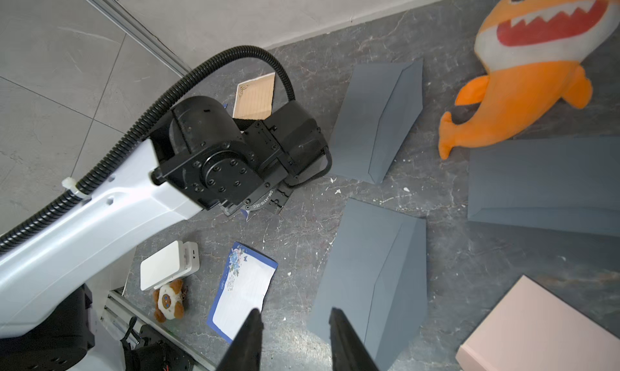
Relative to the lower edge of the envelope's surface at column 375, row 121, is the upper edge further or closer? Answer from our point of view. Further
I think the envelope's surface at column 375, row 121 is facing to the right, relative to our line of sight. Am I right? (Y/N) N
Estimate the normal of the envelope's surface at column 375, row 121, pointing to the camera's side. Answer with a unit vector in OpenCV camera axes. (-0.41, -0.29, -0.87)
